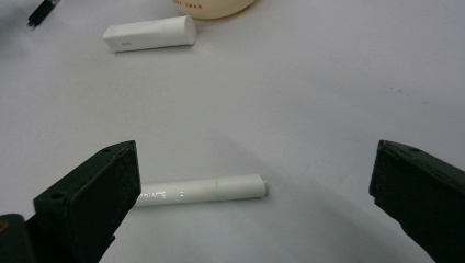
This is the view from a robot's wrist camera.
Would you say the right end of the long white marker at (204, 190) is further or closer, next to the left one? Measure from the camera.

closer

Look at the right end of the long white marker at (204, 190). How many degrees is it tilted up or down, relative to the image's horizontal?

4 deg up

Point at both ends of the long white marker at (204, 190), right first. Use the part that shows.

(267, 186) and (136, 195)

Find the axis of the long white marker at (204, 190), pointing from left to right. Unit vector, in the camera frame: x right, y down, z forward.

x=0.98, y=-0.11, z=-0.15

